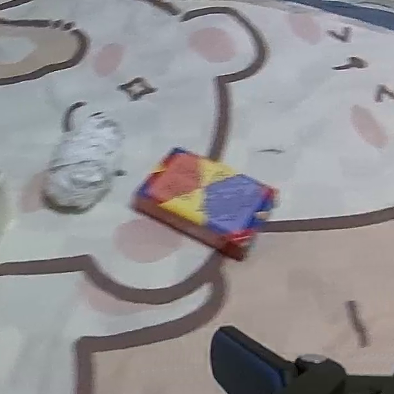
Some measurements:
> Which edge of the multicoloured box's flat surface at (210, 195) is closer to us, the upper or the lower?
lower
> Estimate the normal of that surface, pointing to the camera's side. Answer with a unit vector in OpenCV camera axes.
[0.06, -0.66, -0.75]
